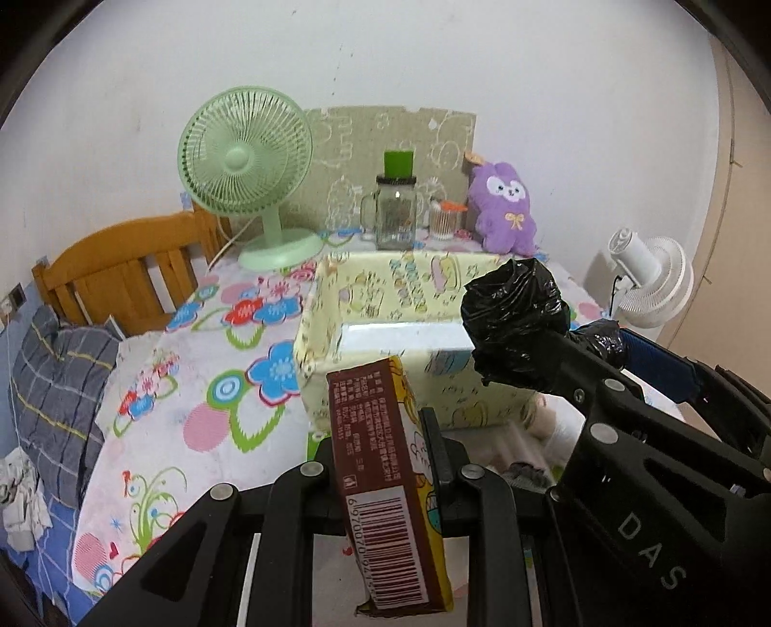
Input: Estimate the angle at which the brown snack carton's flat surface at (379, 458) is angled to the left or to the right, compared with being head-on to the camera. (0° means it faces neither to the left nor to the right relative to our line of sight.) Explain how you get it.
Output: Normal (right, down, forward): [-0.20, -0.64, -0.74]
Result: left by 13°
